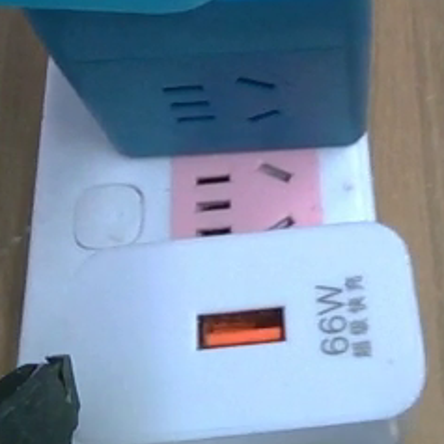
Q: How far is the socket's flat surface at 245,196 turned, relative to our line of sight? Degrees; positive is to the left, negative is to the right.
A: 11
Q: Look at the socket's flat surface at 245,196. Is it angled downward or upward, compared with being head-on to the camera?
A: Upward.
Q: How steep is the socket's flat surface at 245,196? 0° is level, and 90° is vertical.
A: 1 degree.
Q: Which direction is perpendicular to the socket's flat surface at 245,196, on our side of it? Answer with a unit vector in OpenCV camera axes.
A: x=-0.21, y=-0.33, z=-0.92
